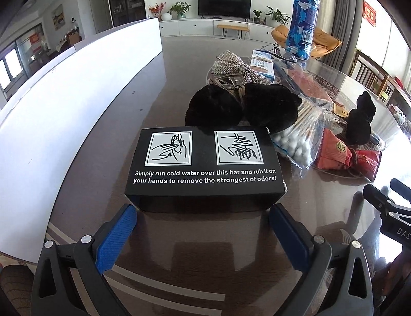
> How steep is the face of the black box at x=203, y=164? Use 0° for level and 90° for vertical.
1°
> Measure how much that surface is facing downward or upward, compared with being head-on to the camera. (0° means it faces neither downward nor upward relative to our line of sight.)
32° up
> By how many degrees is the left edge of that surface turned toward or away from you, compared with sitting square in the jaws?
2° away
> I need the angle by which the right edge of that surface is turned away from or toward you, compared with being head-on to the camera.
1° toward
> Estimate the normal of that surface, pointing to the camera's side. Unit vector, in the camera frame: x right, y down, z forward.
[0.00, -0.56, -0.83]
